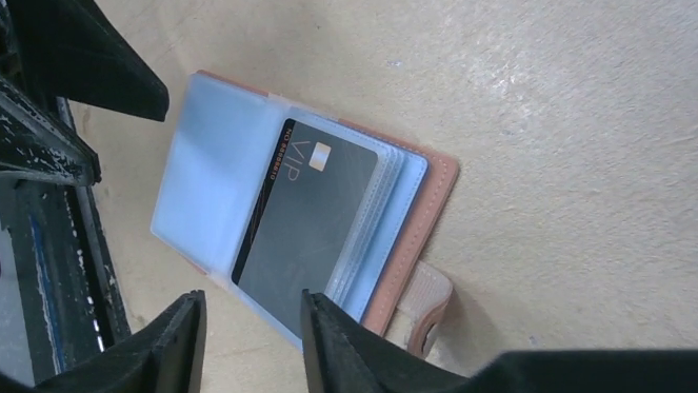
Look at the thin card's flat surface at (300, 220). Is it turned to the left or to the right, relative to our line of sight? Left
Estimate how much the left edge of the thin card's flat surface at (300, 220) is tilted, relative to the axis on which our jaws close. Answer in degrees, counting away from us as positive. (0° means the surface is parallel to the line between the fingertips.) 44
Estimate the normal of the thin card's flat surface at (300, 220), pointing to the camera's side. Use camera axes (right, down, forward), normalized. x=-0.54, y=-0.07, z=-0.84
